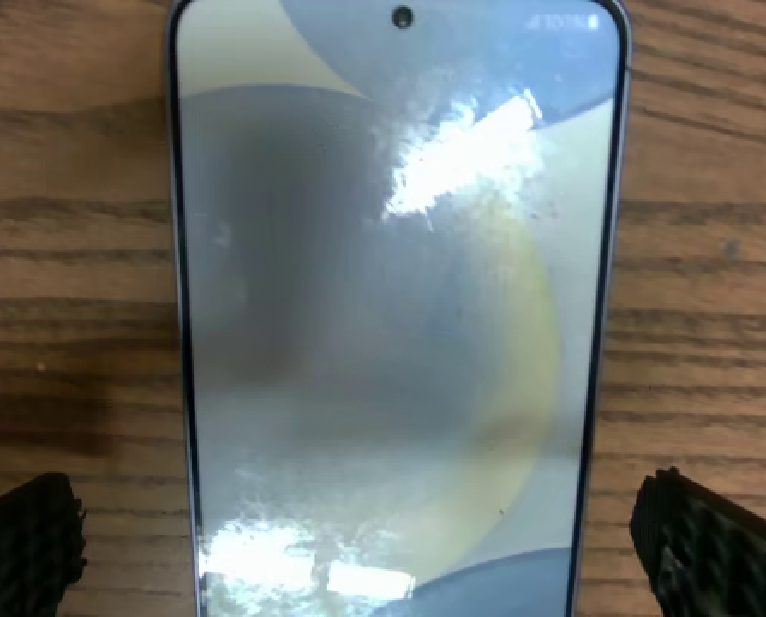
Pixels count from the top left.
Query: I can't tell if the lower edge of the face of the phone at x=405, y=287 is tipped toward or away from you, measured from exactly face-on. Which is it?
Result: away
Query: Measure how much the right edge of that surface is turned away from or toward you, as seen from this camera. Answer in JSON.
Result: {"direction": "away", "degrees": 7}
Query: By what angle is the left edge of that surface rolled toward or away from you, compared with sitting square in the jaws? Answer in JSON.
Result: {"direction": "toward", "degrees": 1}
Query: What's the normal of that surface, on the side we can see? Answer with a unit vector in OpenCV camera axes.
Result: (0.09, 0.23, -0.97)
